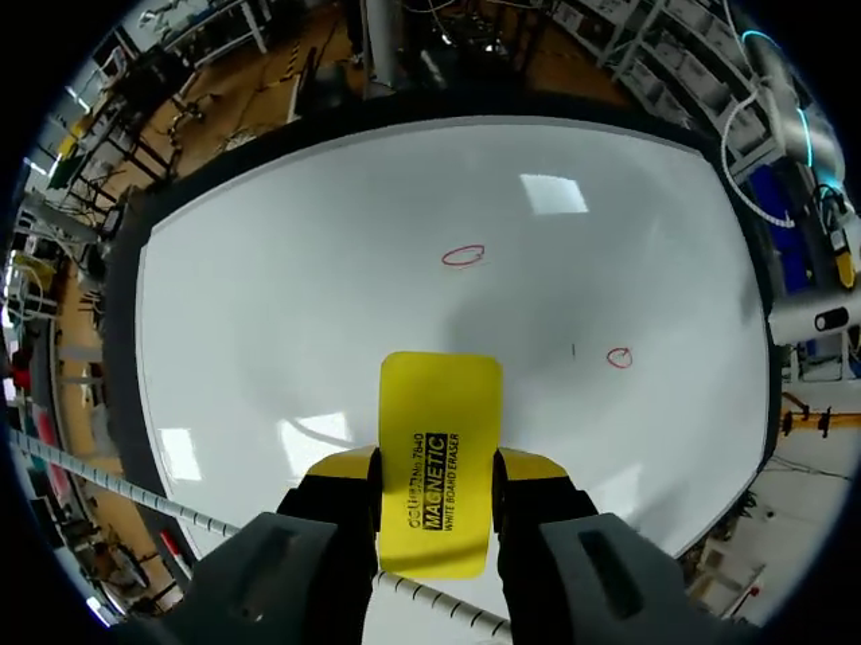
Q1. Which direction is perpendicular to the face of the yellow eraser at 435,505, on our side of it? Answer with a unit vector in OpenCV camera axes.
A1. (0.00, -0.12, -0.99)

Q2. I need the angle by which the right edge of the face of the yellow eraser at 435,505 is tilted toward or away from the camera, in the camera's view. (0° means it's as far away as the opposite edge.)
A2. 1 deg away from the camera

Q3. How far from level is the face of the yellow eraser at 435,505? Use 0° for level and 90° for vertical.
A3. 1 deg

